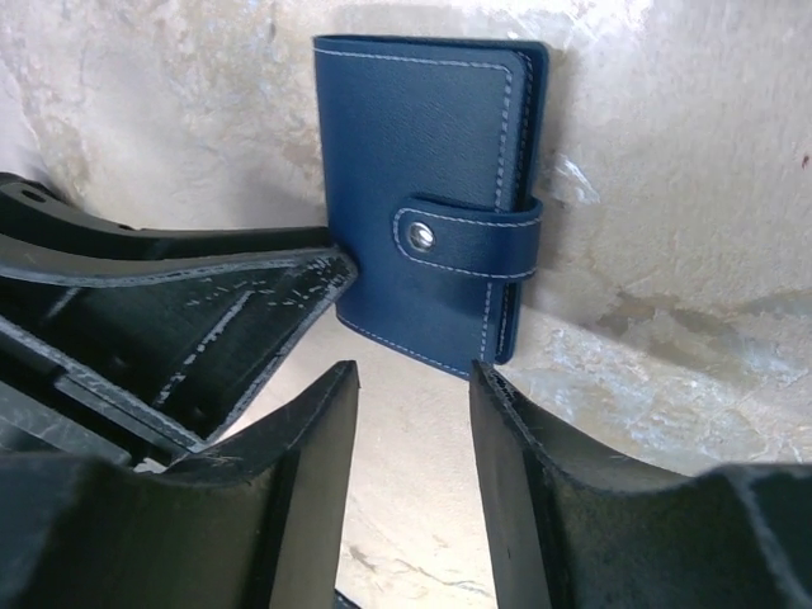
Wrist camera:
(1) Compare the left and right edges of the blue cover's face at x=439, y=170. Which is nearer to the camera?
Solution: The right edge.
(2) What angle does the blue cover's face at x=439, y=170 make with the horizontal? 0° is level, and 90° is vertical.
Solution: 1°.
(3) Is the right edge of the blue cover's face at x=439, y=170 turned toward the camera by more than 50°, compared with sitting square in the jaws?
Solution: No.
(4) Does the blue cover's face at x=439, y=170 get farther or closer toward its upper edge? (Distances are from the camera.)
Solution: Closer.
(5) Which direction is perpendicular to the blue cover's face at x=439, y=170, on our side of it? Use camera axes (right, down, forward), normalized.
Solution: [-0.60, 0.43, -0.68]
